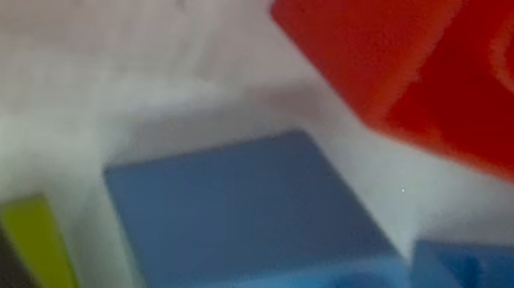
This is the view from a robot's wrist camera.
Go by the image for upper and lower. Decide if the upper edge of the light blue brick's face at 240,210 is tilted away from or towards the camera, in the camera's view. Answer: Away.
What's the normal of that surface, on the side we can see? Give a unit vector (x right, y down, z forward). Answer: (-0.04, -0.67, -0.74)
